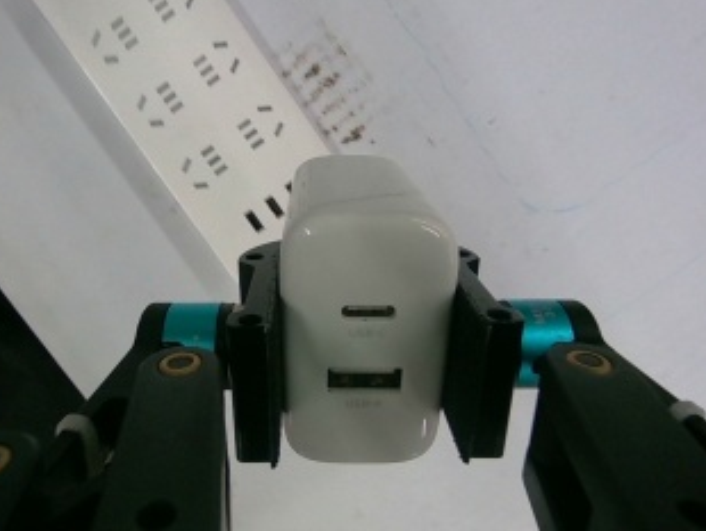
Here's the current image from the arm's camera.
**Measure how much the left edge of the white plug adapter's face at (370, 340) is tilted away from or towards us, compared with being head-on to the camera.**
towards us by 8 degrees

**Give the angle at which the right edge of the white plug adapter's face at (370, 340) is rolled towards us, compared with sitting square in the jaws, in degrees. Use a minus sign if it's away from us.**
1

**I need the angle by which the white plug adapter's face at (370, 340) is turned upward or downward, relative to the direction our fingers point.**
0 degrees

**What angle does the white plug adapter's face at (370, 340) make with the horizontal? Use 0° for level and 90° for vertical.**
12 degrees

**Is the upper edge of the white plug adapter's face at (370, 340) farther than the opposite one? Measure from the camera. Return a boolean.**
false

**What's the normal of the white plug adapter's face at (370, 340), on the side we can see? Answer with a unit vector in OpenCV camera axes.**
x=0.09, y=0.33, z=-0.94

